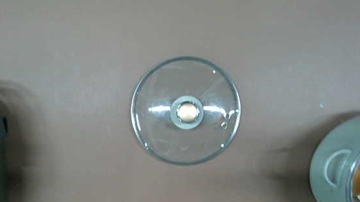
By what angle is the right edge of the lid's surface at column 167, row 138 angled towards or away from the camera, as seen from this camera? 0 deg
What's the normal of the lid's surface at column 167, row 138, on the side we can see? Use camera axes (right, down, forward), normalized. [0.04, -0.05, -1.00]
